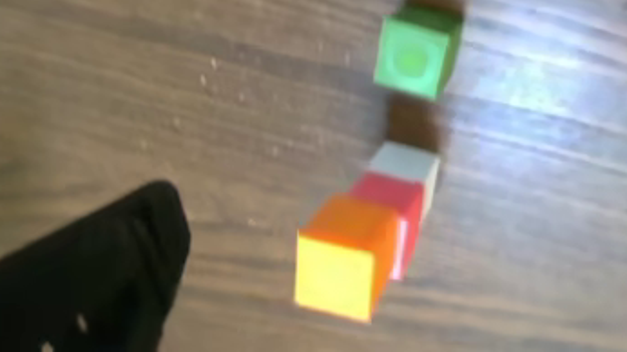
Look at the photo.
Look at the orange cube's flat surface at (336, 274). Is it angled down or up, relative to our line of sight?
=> down
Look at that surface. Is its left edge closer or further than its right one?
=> further
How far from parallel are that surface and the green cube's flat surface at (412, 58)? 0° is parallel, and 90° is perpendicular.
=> 1 deg
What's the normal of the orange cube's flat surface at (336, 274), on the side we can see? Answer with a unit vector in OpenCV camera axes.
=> x=-0.43, y=0.40, z=-0.81
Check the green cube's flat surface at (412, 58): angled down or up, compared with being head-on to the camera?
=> down
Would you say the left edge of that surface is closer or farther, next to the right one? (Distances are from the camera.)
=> farther
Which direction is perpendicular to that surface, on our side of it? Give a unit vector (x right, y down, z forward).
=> x=-0.42, y=0.42, z=-0.80
